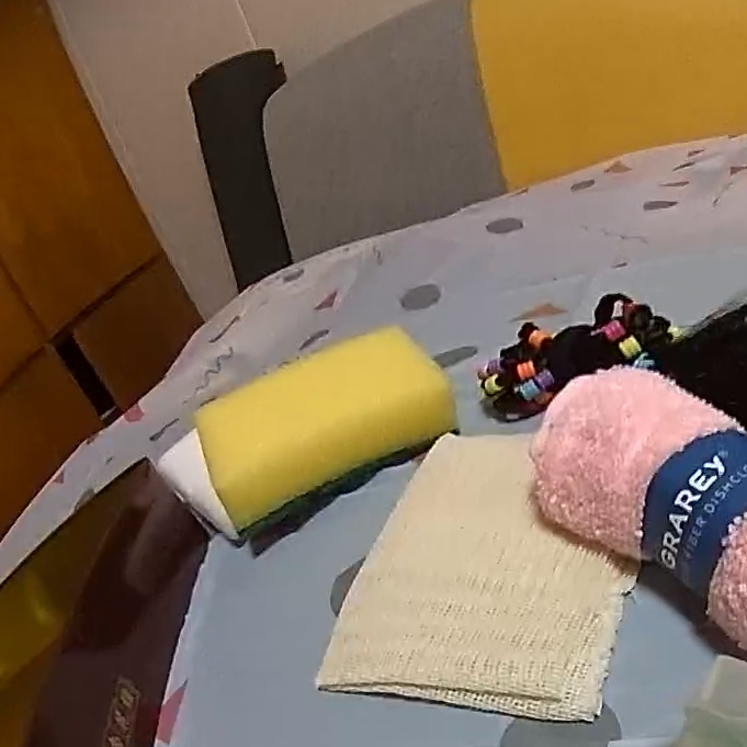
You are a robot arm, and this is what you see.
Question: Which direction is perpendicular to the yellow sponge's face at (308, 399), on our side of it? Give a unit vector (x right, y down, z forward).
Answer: (-0.19, -0.81, -0.55)

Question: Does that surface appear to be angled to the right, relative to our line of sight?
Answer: No

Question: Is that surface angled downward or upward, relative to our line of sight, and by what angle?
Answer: Up by 55 degrees

